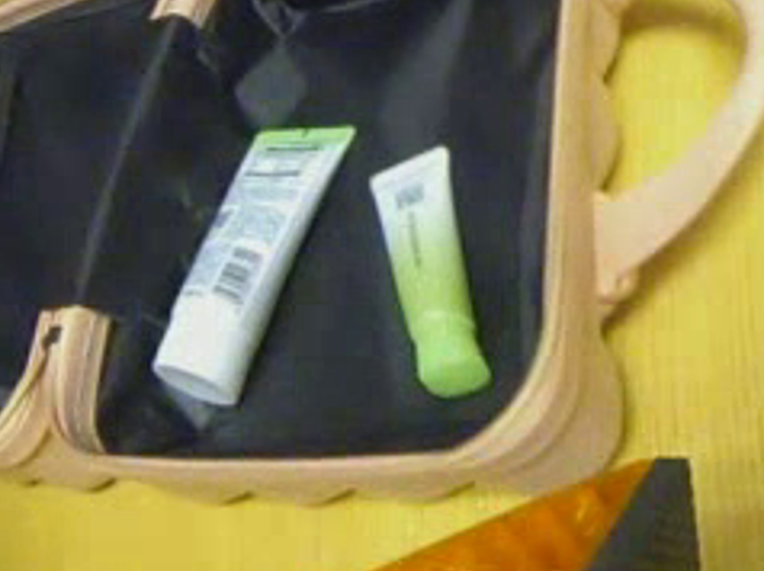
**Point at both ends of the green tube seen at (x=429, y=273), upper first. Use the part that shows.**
(x=406, y=149) and (x=459, y=396)

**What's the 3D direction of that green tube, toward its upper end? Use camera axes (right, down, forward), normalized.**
x=-0.10, y=-0.77, z=0.63

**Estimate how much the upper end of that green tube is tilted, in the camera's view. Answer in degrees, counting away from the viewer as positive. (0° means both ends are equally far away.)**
40

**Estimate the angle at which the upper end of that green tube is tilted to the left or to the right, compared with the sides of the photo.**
Left by 12 degrees.

